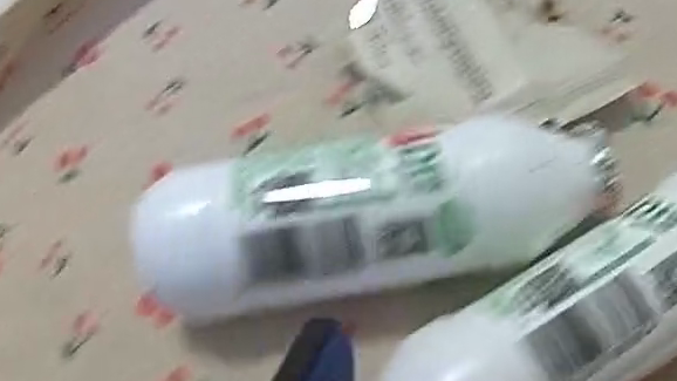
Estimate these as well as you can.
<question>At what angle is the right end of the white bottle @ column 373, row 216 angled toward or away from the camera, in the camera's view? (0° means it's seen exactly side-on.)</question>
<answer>3° toward the camera</answer>
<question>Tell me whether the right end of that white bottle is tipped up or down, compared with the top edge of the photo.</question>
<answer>up</answer>
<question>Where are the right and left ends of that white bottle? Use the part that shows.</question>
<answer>column 613, row 171 and column 134, row 257</answer>
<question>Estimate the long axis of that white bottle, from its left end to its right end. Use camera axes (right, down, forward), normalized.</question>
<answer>x=0.98, y=-0.18, z=-0.08</answer>
